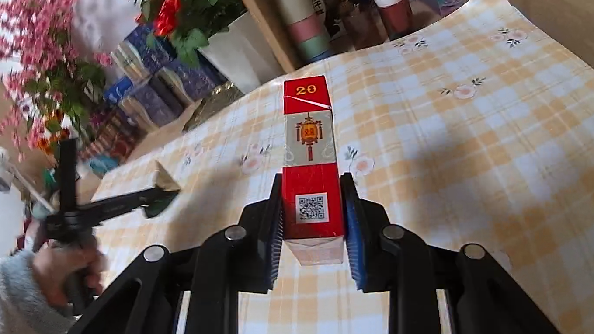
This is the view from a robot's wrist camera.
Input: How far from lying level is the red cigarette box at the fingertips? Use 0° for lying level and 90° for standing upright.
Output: 15°
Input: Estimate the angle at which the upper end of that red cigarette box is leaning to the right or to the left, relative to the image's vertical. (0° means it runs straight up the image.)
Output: 3° left
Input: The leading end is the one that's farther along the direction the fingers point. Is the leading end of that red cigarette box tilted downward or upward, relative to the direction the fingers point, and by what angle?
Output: 37° up
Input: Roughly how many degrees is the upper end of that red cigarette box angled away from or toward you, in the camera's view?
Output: 31° away
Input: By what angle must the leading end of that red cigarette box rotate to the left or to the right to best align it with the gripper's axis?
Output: Turn it 4° right
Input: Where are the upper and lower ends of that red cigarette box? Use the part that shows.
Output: [305, 76] and [316, 265]
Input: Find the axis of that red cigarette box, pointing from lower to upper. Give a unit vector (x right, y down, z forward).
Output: (-0.02, -0.88, 0.47)
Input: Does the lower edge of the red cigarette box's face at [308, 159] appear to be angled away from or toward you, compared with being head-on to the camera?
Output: Toward
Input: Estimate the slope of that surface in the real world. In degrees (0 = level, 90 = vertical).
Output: 24°
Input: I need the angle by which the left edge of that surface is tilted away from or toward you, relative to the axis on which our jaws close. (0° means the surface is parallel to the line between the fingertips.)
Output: 6° away
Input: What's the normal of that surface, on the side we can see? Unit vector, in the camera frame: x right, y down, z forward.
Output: (-0.14, -0.49, -0.86)
